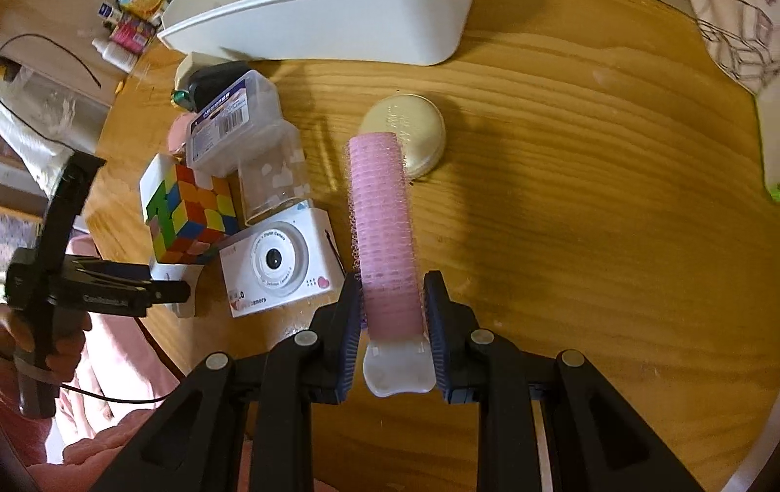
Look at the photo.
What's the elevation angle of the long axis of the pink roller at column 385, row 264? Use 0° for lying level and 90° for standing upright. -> 2°
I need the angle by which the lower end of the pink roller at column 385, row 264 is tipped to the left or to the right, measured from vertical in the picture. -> Right by 7°
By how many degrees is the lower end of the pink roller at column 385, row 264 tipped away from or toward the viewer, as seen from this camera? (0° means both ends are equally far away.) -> Toward by 5°
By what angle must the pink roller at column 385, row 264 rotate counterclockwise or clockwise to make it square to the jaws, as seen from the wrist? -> Turn it CW by 8°
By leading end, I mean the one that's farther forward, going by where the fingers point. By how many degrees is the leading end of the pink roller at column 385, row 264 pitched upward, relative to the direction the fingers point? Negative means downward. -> 60
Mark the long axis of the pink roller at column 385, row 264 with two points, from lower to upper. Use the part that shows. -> column 403, row 394 and column 371, row 133
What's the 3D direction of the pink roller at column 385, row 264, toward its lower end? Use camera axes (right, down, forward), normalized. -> [0.12, 0.98, -0.13]
